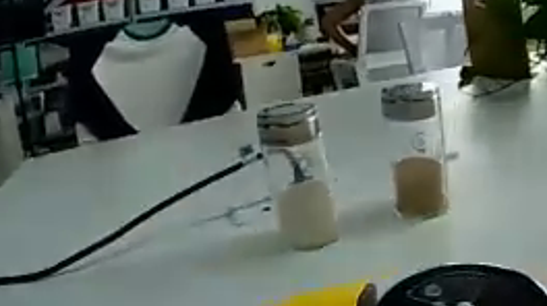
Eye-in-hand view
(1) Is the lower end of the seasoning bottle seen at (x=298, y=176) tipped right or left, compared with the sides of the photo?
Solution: right
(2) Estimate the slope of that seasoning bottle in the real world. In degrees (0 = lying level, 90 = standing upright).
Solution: 89 deg
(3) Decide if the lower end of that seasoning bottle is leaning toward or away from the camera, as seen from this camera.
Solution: away from the camera
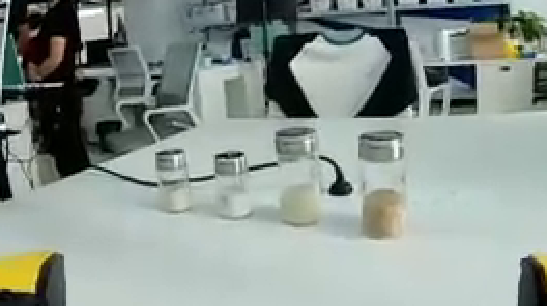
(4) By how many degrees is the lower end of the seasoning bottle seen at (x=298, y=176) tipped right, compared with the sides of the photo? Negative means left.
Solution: 2
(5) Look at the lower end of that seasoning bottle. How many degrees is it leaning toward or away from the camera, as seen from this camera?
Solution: away from the camera by 19 deg
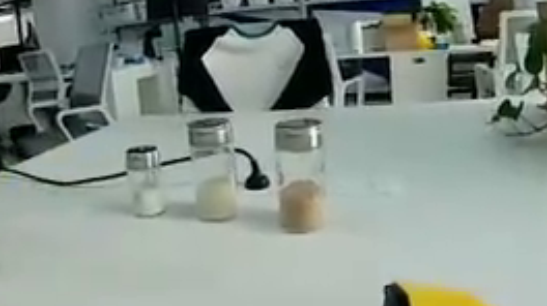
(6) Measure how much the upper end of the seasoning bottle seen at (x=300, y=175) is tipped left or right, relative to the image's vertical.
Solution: left by 5 deg
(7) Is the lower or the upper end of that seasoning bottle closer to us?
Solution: the upper end
